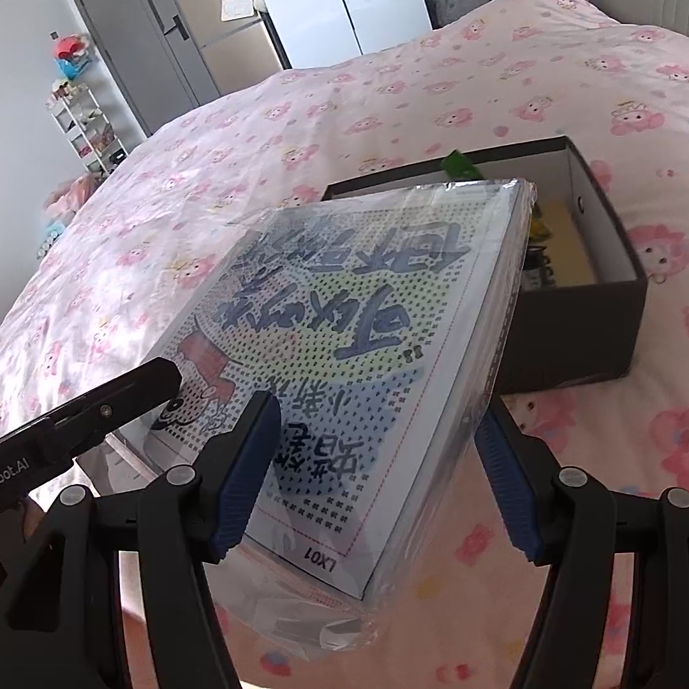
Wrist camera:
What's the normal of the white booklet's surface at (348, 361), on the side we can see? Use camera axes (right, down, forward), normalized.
x=-0.43, y=-0.53, z=-0.73
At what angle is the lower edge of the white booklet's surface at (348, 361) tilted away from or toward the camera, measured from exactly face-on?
toward the camera by 33°
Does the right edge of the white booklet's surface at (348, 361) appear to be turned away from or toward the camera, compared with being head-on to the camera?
toward the camera
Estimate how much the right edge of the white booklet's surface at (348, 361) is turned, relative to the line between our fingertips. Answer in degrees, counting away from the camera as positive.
-22
